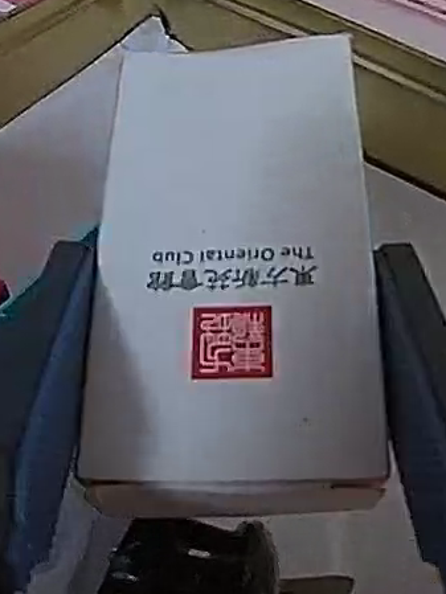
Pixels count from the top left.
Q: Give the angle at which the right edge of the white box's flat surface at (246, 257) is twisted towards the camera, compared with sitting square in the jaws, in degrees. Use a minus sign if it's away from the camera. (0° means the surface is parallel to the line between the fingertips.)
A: 8
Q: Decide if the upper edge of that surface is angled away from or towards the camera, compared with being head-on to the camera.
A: away
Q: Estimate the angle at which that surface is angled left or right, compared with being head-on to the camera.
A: left by 7 degrees
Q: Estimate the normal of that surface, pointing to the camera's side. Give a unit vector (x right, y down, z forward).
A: (-0.13, -0.42, -0.90)
